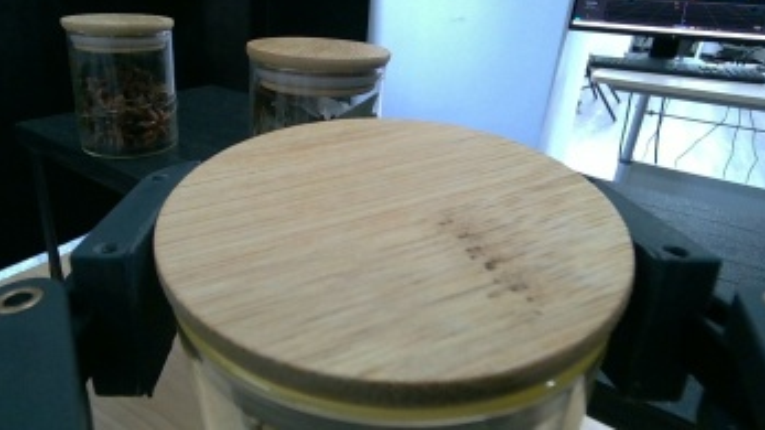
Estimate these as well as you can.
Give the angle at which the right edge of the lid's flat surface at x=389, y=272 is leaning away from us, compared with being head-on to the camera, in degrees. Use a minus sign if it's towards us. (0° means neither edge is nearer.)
6
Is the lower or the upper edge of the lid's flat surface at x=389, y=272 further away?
upper
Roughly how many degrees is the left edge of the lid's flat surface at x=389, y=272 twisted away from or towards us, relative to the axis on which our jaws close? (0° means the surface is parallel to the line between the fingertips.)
1° away
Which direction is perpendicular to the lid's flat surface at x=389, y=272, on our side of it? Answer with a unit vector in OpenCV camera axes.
[0.06, -0.82, -0.57]
